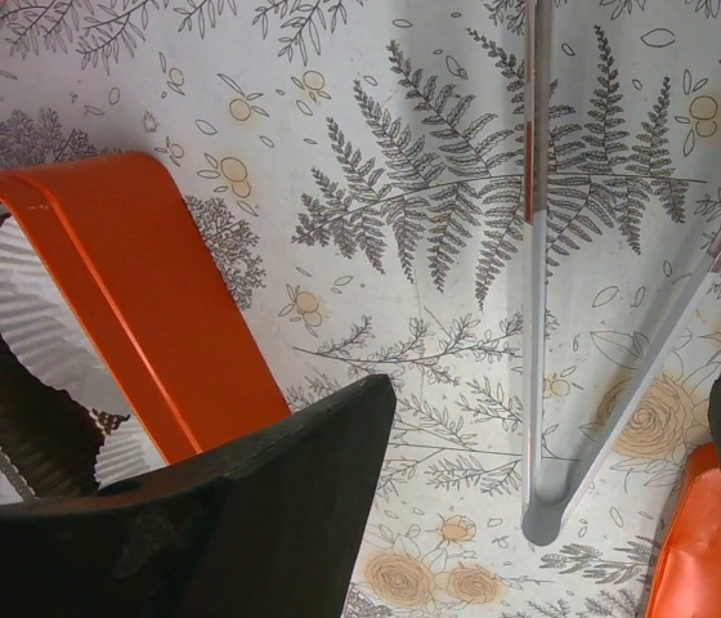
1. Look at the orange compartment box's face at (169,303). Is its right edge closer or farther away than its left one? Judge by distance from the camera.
farther away
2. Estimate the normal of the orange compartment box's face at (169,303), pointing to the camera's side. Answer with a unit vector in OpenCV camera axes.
[0.82, -0.20, -0.54]
